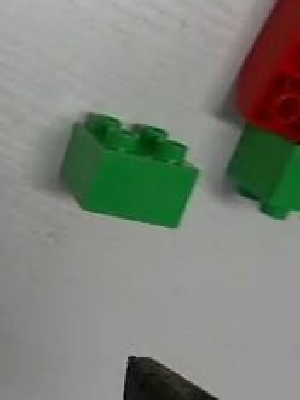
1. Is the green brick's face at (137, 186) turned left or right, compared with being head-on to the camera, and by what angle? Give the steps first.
Normal (right, down, forward): x=0.33, y=0.33, z=-0.88
Result: 19° right
